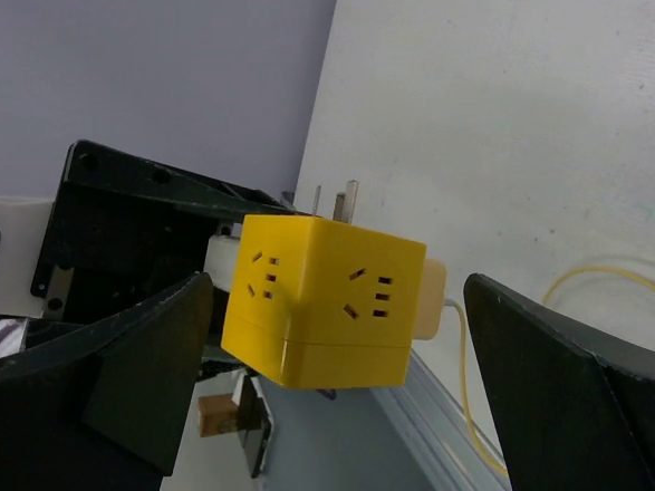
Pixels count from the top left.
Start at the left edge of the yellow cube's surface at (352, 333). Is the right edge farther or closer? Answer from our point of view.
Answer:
Farther.
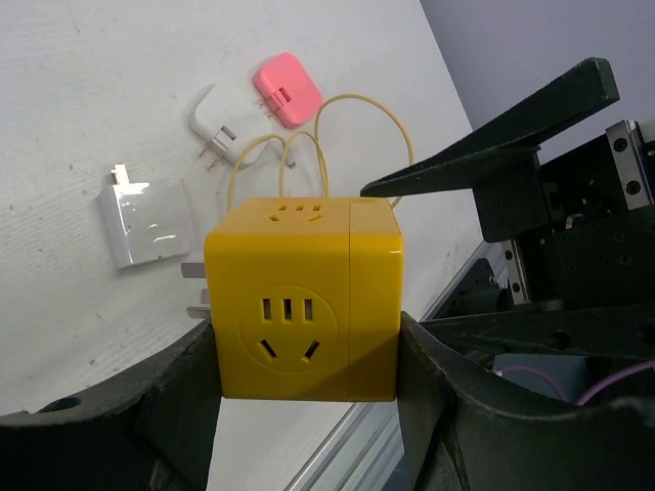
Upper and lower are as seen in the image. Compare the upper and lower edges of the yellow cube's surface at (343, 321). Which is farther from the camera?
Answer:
Lower.
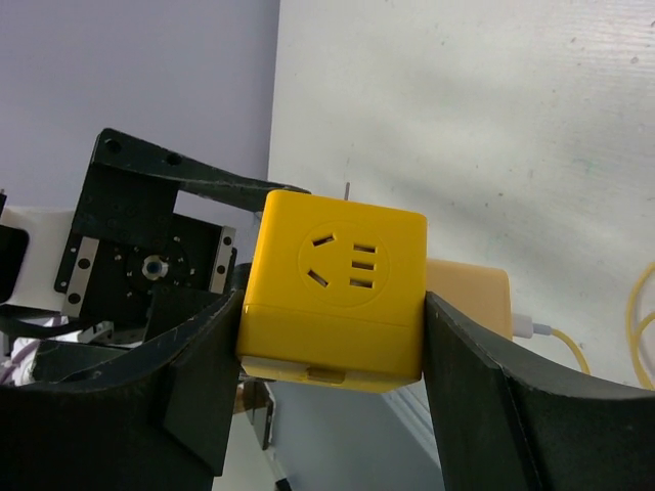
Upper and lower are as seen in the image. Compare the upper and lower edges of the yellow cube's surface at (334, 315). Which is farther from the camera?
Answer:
Upper.
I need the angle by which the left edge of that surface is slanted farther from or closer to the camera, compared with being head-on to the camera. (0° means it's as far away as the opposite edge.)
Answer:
6° closer.
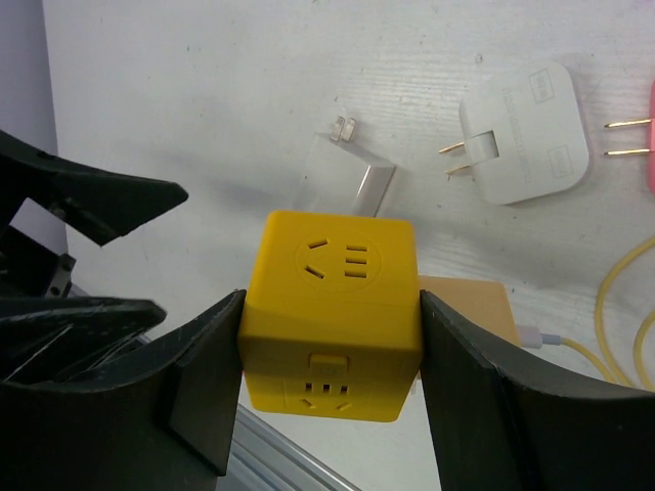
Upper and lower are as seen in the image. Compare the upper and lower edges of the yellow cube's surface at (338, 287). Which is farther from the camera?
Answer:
Upper.
